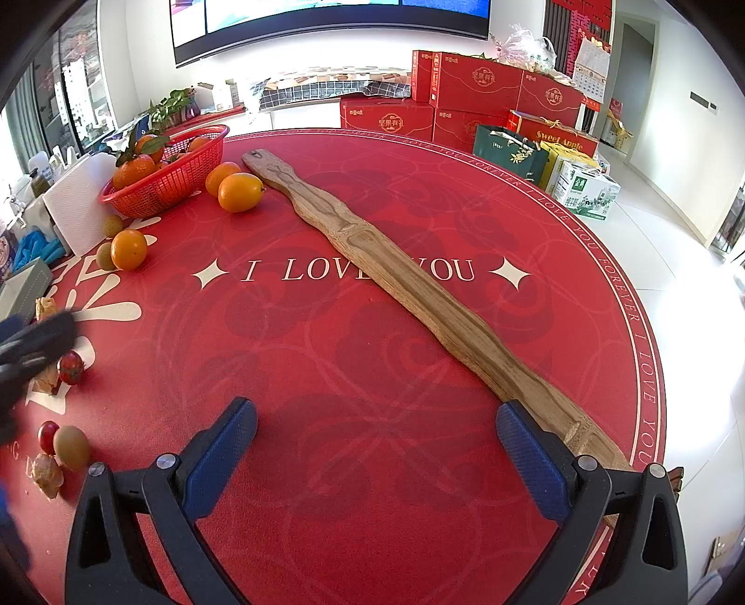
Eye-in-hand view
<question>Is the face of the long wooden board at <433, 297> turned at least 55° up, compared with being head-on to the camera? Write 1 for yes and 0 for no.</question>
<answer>0</answer>
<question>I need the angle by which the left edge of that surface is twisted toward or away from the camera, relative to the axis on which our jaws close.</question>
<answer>1° away from the camera</answer>
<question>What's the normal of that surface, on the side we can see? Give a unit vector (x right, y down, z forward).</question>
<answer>x=-0.01, y=-0.63, z=-0.77</answer>
